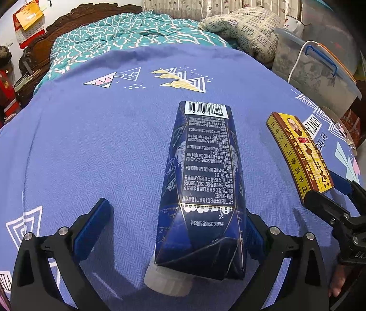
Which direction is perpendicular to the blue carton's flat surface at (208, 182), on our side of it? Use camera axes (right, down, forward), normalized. x=0.03, y=-0.57, z=-0.82
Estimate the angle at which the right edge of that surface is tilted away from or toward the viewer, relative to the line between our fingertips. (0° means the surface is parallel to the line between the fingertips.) toward by 3 deg
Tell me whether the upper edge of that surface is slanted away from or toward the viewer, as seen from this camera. away
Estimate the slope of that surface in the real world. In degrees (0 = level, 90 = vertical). 3 deg
